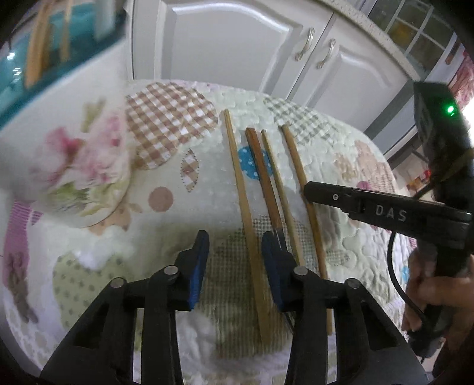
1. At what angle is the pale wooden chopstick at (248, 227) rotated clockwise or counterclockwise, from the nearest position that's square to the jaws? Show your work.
Ends: upper (225, 109); lower (268, 344)
Axis, lower to upper (right, down, forward): x=-0.15, y=-0.88, z=0.44
Fingers: x=-0.02, y=-0.26, z=0.97
Result: 11° counterclockwise
